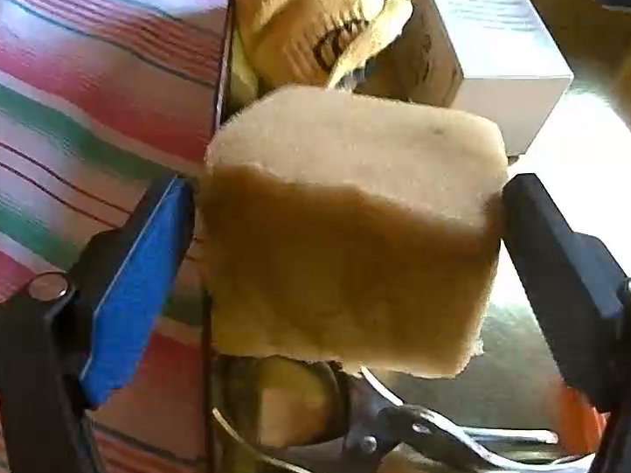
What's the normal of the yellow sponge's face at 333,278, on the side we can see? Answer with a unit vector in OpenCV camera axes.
[-0.24, 0.49, -0.84]
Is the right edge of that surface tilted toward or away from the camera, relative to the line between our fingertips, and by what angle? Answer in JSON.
{"direction": "toward", "degrees": 12}
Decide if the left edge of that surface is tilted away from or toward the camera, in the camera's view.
away
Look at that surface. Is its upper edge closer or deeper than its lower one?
closer
